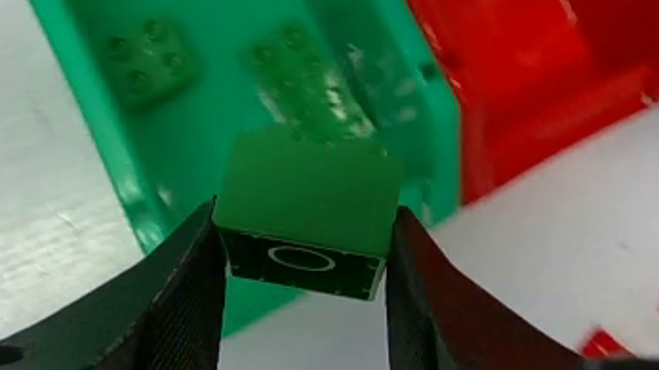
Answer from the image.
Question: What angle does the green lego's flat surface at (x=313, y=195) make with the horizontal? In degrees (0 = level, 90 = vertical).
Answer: 18°

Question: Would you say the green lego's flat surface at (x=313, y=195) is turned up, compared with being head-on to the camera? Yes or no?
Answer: yes

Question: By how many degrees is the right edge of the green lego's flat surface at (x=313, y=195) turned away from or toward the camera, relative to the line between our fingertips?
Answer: toward by 3°

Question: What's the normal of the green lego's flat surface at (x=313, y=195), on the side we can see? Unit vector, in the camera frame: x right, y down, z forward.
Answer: [-0.06, -0.29, -0.95]

